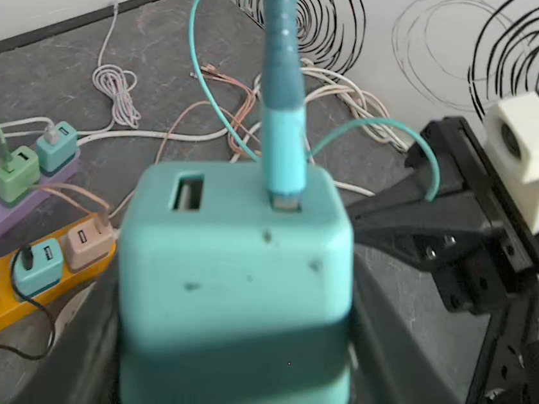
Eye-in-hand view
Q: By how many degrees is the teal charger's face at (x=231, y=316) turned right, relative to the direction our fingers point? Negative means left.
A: 0
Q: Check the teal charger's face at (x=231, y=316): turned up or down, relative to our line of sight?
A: down
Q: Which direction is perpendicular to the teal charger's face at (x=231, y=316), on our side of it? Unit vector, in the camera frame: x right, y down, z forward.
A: x=0.08, y=0.46, z=-0.88
